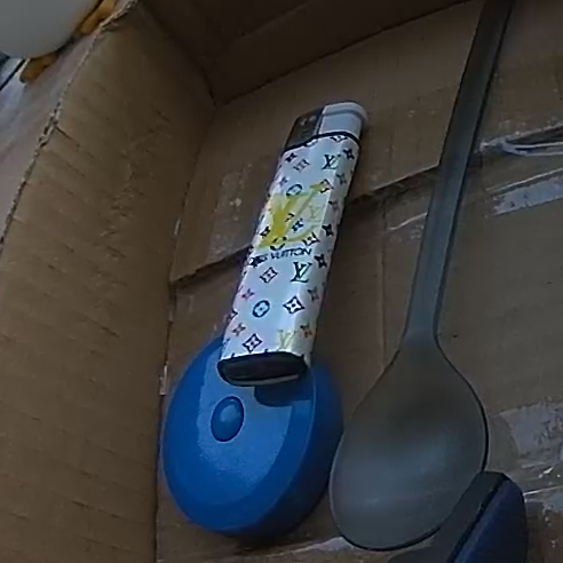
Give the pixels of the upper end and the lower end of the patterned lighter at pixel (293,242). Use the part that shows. (341,97) and (258,391)
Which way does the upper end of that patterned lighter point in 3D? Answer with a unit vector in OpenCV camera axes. x=0.22, y=-0.79, z=0.58
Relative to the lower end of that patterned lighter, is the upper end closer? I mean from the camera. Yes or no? no
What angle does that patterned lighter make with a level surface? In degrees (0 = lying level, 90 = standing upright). 6 degrees
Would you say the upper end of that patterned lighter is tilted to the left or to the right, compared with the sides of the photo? to the right
